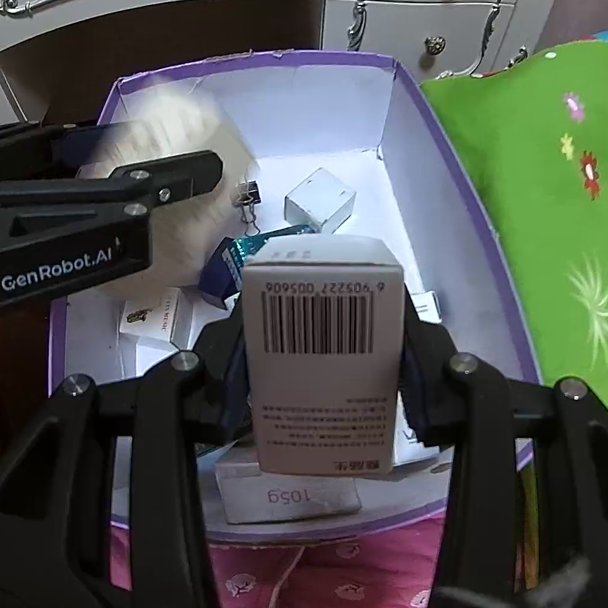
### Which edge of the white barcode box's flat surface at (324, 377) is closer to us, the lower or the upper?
Upper.

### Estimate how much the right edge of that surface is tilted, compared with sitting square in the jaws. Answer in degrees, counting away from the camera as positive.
-1

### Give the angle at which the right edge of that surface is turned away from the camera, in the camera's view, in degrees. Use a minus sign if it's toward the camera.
-2

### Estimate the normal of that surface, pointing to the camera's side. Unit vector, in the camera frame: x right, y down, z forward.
[-0.08, 0.31, -0.95]

